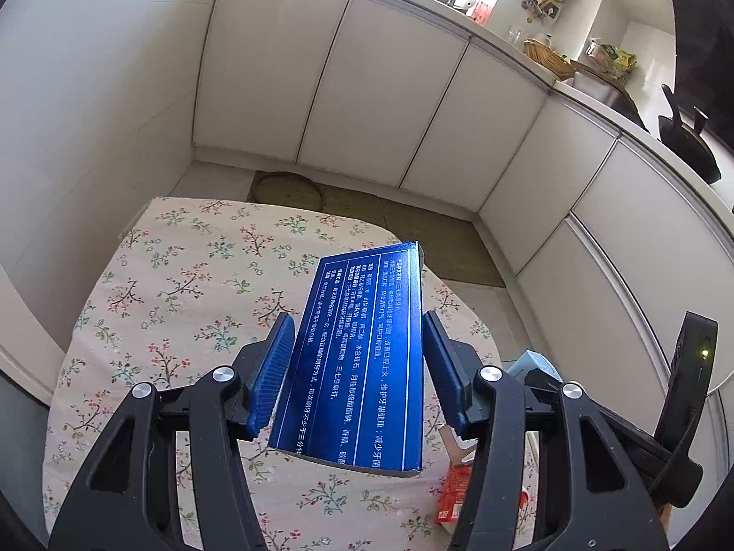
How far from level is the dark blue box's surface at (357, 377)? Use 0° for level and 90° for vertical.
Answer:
41°
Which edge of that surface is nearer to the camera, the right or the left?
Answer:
the right edge
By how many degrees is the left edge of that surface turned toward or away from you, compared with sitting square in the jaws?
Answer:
21° away from me
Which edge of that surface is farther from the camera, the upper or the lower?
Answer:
the upper edge
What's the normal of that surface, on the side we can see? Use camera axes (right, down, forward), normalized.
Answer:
[-0.34, -0.73, -0.60]
